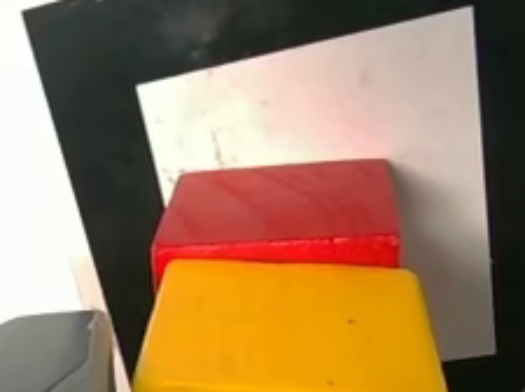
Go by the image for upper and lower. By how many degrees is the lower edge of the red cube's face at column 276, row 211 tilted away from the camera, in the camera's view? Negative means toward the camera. -69
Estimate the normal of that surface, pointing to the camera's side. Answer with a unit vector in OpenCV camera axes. (-0.05, -0.94, -0.35)
